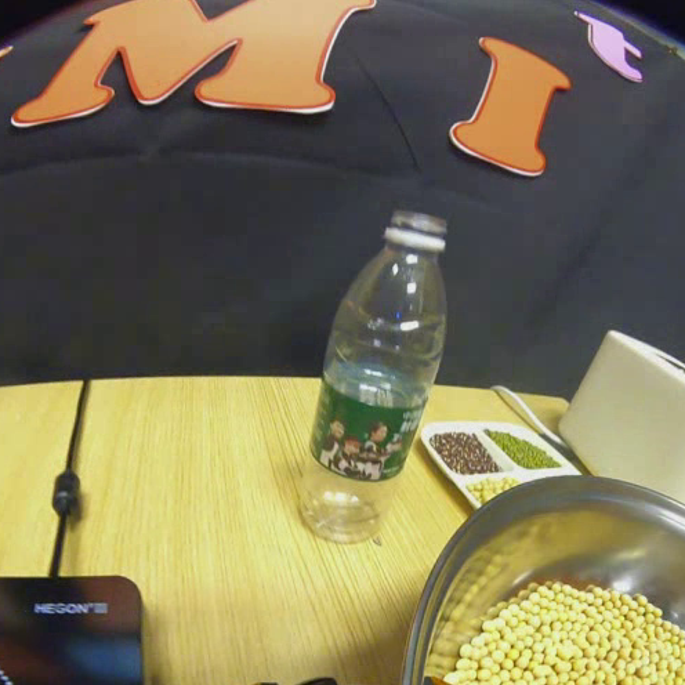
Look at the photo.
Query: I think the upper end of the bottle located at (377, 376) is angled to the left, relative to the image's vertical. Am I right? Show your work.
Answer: Ends: upper (416, 213); lower (335, 541)
Result: No.
